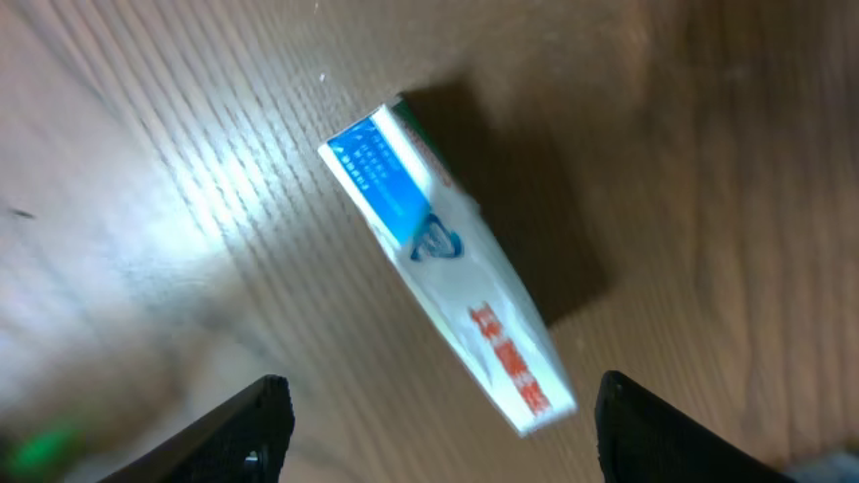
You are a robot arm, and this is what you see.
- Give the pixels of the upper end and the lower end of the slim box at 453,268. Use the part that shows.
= 357,121 and 554,423
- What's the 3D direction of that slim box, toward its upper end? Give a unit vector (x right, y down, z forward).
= x=-0.52, y=-0.80, z=-0.31
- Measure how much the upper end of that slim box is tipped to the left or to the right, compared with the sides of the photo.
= Left by 33°.
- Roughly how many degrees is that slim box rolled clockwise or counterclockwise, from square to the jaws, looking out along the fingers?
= CCW by 32°.
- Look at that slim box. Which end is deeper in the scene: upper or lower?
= Lower.
